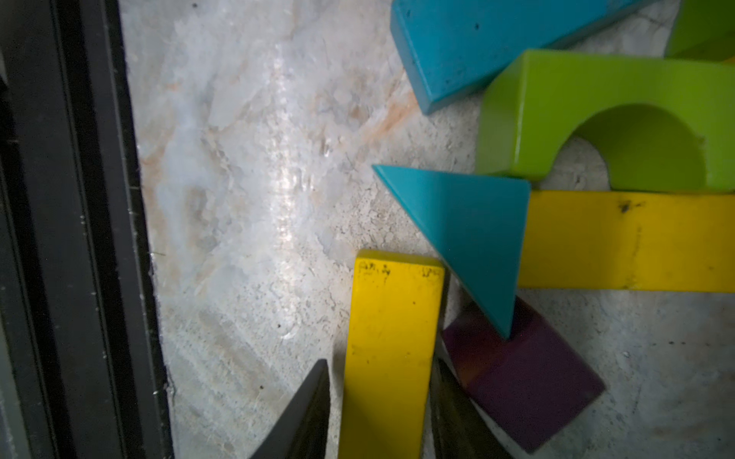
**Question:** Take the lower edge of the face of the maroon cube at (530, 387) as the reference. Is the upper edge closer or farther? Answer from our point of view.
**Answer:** closer

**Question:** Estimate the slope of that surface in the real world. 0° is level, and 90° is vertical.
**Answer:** 3°

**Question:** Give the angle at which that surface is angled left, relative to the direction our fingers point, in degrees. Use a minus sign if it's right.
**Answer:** 1

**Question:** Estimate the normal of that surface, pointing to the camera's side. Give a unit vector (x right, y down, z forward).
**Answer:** (-0.04, 0.11, -0.99)

